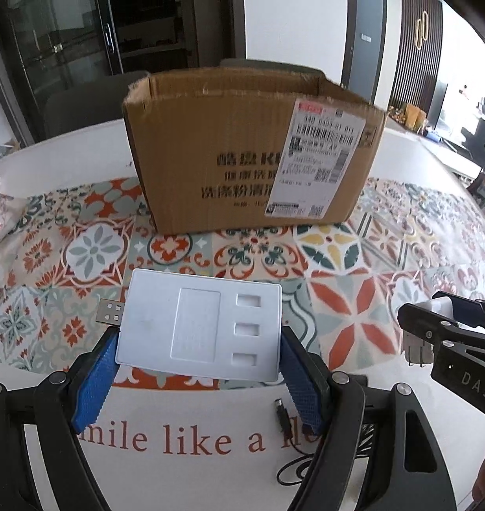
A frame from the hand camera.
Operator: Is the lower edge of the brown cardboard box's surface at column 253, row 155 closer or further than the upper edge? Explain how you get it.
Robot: Normal (right, down, forward): [0.15, 0.80, -0.59]
Result: Further.
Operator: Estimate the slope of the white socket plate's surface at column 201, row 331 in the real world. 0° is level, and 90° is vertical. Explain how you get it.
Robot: Normal (right, down, forward): [0.18, -0.43, -0.89]
Up: [0.07, -0.59, -0.80]
Result: 12°.
